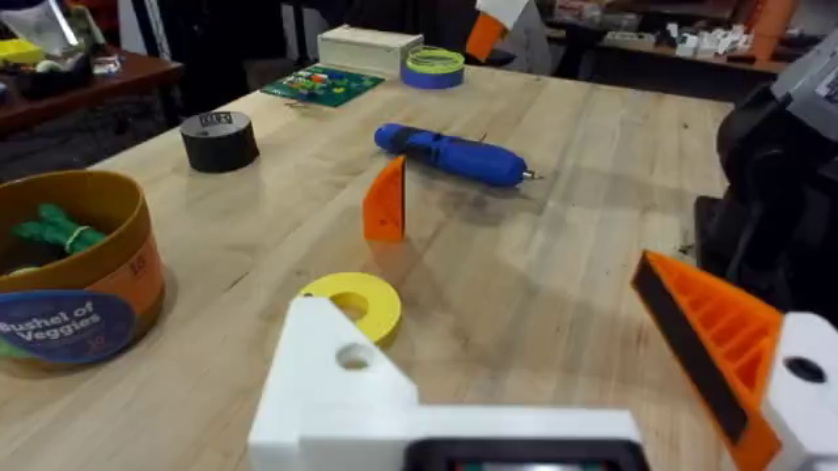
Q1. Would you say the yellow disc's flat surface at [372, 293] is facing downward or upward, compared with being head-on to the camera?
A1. upward

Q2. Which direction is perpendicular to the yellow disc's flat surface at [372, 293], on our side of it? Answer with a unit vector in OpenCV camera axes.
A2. (0.02, -0.80, -0.60)

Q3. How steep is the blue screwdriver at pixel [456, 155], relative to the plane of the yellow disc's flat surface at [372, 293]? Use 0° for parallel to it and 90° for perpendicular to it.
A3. 1 degree

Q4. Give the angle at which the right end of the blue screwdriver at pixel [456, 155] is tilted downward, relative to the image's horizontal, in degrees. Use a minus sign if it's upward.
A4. 16

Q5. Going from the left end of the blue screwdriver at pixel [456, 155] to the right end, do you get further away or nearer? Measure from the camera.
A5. nearer

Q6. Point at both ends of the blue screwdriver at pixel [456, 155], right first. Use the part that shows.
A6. [538, 179] and [375, 132]

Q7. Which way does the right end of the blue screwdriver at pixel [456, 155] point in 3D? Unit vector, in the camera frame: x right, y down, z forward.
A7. (0.83, 0.33, -0.45)

